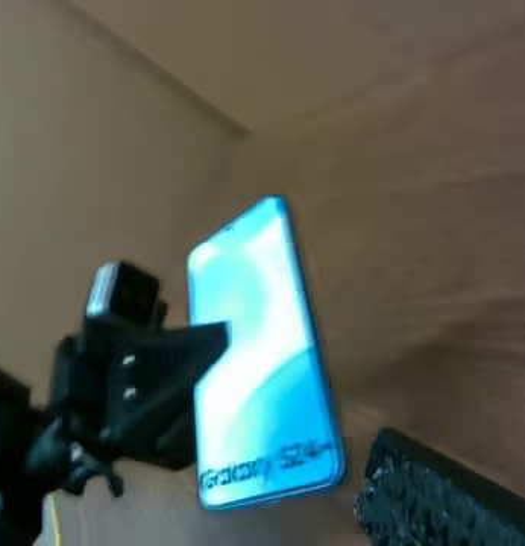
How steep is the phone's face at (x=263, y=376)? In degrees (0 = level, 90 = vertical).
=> 16°.
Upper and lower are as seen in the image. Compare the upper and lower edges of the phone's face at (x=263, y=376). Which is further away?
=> The upper edge.
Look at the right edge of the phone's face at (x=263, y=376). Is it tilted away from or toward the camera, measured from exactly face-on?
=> Toward the camera.
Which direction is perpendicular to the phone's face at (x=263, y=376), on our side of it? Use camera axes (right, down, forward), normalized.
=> x=-0.62, y=-0.37, z=-0.69
